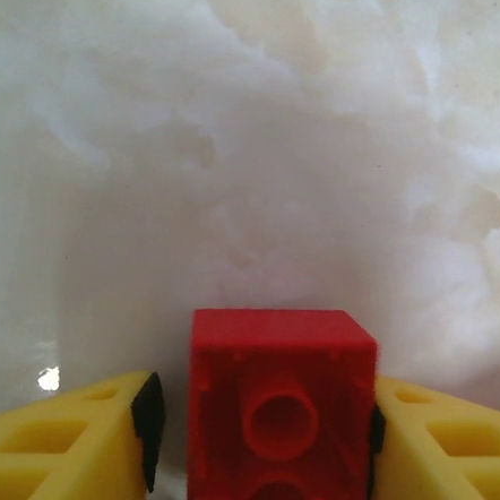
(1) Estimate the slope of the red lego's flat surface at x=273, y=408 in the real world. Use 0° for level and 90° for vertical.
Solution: 4°
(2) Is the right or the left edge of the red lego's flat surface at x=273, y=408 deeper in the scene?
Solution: the right edge
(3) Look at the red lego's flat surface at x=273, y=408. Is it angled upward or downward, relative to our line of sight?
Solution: down
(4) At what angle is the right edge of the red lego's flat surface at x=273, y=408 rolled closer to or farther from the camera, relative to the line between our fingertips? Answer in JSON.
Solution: {"direction": "farther", "degrees": 6}
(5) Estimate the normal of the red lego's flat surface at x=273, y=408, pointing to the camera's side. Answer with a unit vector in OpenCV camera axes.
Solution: [0.09, 0.11, -0.99]
